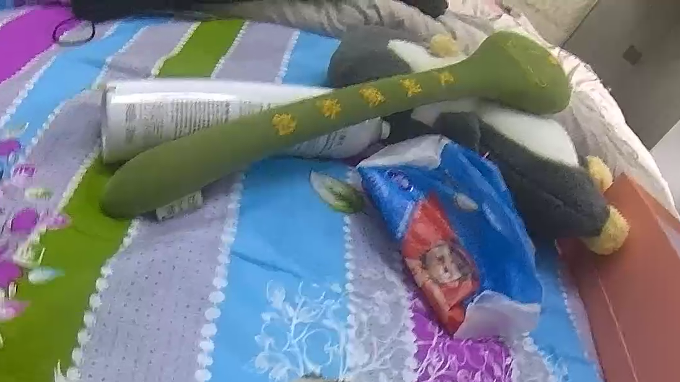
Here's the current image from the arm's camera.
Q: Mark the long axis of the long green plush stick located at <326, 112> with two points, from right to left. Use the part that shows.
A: <563, 64> and <100, 207>
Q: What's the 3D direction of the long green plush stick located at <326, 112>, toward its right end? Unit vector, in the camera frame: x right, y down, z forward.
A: [0.81, -0.35, 0.47]
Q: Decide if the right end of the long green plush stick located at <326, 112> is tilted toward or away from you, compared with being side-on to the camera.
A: Away from me.
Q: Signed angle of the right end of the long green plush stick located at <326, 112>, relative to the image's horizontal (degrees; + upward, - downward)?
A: 17
